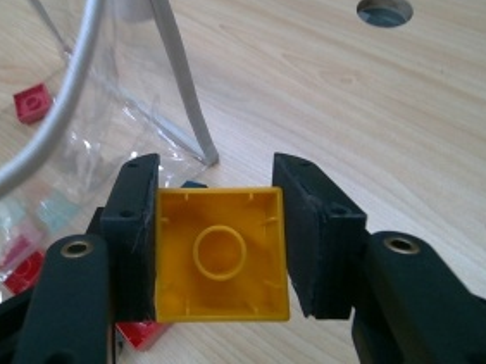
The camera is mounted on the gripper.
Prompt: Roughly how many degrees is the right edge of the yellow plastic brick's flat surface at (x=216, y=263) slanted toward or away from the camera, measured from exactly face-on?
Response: 4 degrees away from the camera

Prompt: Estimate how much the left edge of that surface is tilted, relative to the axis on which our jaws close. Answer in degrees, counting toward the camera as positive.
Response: -1

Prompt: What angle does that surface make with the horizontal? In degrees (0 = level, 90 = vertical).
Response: 20 degrees

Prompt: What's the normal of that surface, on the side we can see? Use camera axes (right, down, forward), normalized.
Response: (0.14, -0.16, -0.98)

